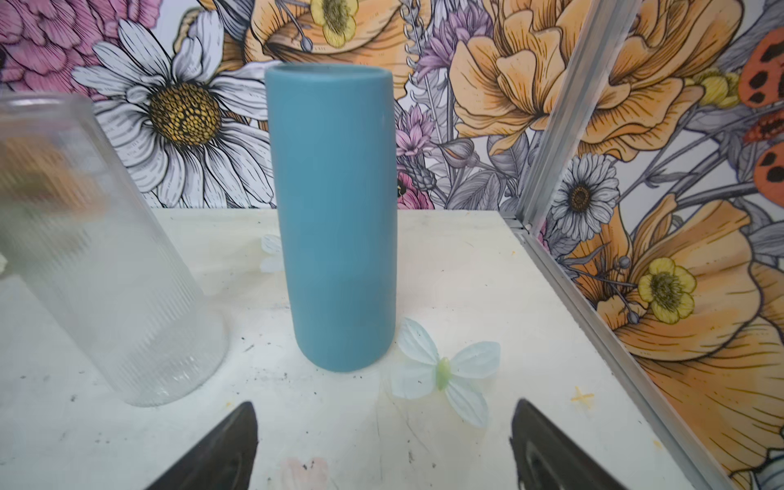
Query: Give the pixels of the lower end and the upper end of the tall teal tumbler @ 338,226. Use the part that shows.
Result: 347,371 and 328,64
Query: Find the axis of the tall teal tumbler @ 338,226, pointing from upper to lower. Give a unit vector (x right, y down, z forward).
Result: (-0.05, 0.85, 0.52)
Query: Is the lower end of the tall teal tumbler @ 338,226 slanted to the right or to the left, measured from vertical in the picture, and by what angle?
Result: 4 deg to the right
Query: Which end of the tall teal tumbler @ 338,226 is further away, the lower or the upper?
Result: The lower end
